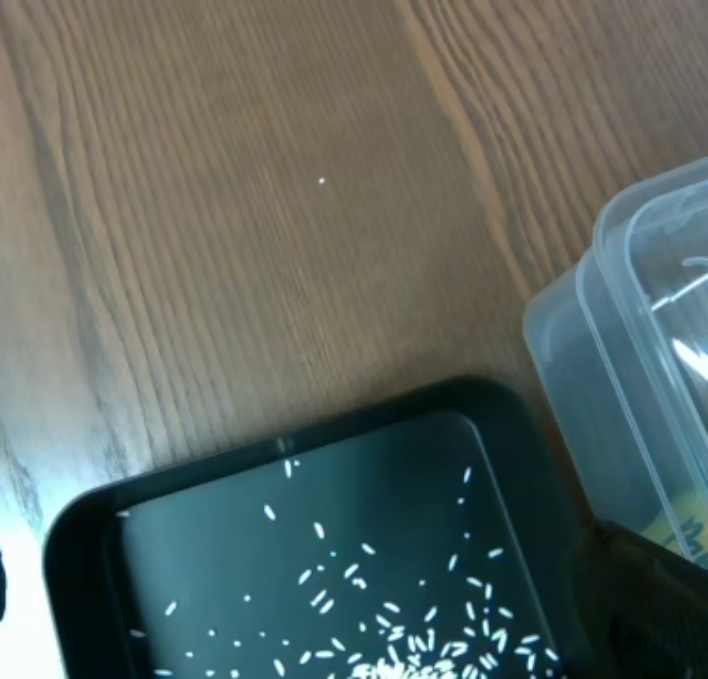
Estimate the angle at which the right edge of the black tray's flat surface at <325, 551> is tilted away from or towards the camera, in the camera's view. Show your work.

Normal (right, down, forward): x=0.11, y=-0.17, z=-0.98
Result: Away from the camera by 4°.

